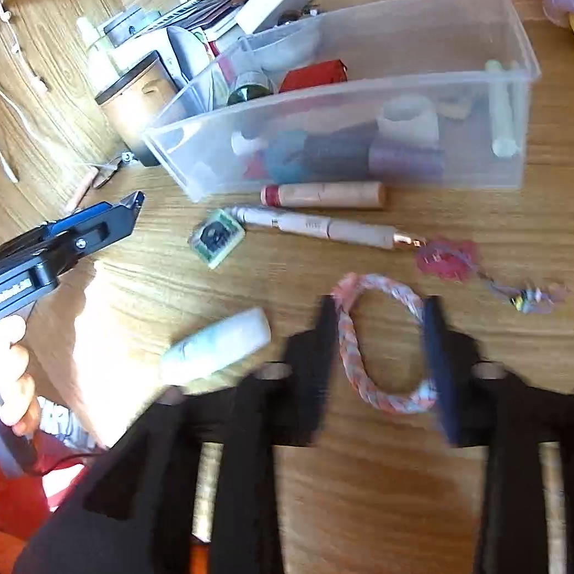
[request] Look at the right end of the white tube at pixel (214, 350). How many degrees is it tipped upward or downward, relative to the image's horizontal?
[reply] Upward by 28 degrees
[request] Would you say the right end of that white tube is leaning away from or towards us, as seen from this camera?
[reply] Towards us
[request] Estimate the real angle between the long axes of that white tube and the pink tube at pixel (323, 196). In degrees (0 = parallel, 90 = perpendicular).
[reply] 40 degrees
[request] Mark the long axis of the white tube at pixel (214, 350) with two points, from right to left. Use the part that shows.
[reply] (269, 321) and (160, 378)
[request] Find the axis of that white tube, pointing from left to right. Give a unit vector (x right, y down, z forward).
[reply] [0.85, -0.48, -0.21]
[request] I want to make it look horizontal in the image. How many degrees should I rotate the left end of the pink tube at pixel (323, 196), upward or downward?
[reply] 0 degrees
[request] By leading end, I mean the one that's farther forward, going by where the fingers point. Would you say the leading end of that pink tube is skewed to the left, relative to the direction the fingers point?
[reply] Yes
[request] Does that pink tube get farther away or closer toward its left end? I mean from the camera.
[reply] Farther away
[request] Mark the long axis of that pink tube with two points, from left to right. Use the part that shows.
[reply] (259, 197) and (386, 196)
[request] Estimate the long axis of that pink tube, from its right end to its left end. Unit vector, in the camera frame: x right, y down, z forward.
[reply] [-0.82, -0.11, 0.56]
